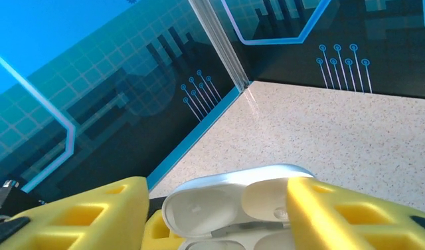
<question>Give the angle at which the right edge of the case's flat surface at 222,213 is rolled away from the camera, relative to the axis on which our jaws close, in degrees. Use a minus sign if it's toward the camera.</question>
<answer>-13</answer>
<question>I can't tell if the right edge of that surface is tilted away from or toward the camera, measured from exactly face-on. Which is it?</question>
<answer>toward</answer>
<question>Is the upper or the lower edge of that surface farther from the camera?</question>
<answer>lower</answer>
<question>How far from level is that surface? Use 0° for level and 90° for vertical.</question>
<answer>69°</answer>
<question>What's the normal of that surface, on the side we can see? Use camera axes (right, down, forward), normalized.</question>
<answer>x=-0.24, y=0.35, z=-0.91</answer>
